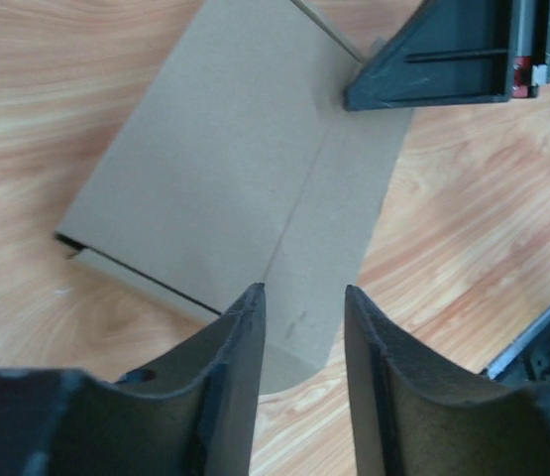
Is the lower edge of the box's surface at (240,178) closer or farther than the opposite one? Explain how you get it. Normal (right, down, forward): x=0.44, y=-0.13, z=-0.89
Result: closer
